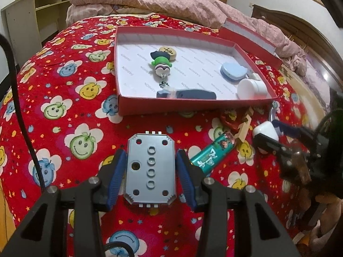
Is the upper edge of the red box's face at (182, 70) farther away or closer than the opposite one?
farther away
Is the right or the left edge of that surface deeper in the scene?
the right edge
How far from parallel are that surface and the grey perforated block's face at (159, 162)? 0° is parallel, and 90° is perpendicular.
8 degrees
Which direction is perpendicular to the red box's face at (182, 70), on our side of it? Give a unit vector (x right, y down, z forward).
[0.27, -0.46, -0.84]
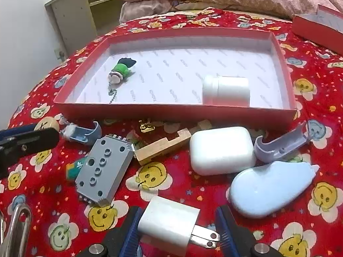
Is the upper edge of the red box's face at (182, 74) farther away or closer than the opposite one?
farther away
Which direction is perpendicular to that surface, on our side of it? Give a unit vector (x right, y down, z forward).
[-0.18, -0.62, -0.76]
